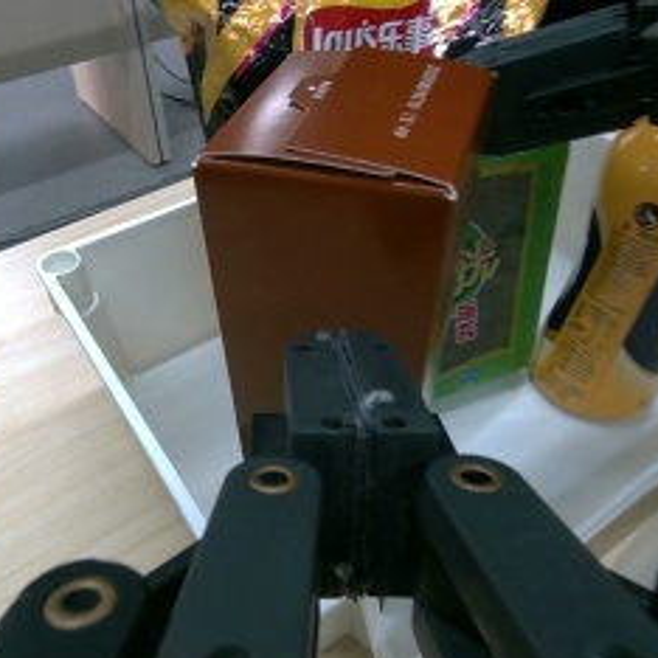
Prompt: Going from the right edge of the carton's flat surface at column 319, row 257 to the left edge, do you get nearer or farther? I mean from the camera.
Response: Farther.

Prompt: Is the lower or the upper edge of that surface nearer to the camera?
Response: Upper.

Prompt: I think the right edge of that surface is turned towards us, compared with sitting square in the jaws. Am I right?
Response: Yes.

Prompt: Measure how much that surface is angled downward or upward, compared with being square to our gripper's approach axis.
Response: Down by 30°.

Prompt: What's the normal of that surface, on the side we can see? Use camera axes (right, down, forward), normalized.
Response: x=-0.27, y=0.69, z=-0.68

